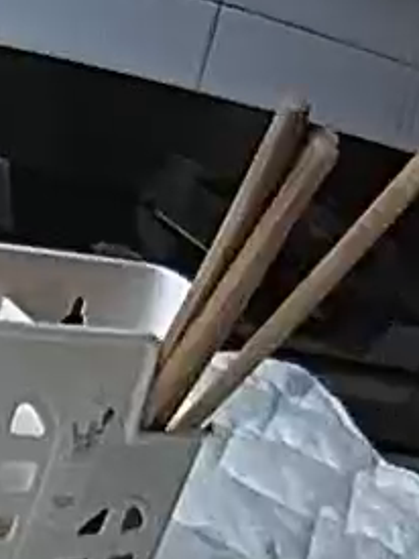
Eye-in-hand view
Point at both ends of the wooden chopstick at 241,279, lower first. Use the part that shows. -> 146,425 and 332,131
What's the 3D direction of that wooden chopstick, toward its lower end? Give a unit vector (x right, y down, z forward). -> (-0.40, 0.63, 0.67)
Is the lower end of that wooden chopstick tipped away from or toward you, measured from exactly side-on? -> away
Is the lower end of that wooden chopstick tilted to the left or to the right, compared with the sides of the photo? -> left
